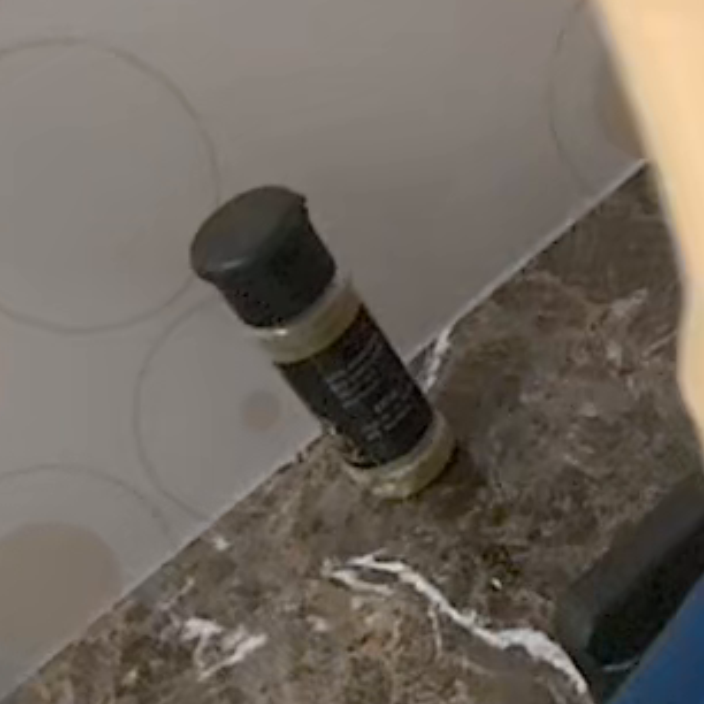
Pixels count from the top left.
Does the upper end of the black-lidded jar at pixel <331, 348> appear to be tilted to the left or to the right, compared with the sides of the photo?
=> left
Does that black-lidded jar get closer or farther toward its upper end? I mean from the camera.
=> closer
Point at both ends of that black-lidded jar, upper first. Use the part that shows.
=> <228, 200> and <428, 485>
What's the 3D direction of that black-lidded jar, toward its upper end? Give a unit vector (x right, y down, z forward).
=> (-0.50, -0.71, -0.49)
